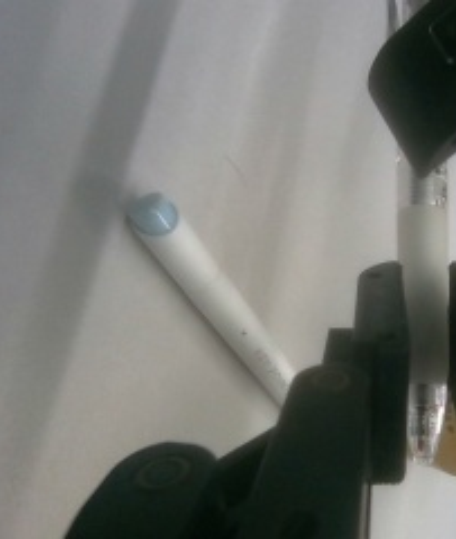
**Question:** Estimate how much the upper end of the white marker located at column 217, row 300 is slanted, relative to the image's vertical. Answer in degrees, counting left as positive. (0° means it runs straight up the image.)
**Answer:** 38

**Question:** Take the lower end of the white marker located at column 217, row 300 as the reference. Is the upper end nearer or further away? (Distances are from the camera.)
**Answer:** nearer

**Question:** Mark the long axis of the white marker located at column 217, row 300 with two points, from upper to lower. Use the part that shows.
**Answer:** column 139, row 199 and column 291, row 395

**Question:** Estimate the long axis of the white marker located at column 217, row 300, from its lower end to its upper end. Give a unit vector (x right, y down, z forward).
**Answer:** (-0.47, -0.69, -0.55)

